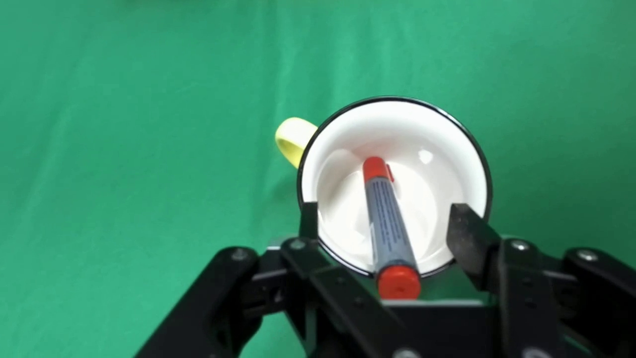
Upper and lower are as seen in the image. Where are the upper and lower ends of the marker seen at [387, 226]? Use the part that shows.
[373, 156] and [402, 301]
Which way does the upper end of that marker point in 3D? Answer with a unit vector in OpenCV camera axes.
(0.04, -0.53, 0.85)
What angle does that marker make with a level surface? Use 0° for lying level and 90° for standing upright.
40 degrees.
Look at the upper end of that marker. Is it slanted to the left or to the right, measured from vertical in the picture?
Left.
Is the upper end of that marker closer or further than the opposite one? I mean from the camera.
Further.
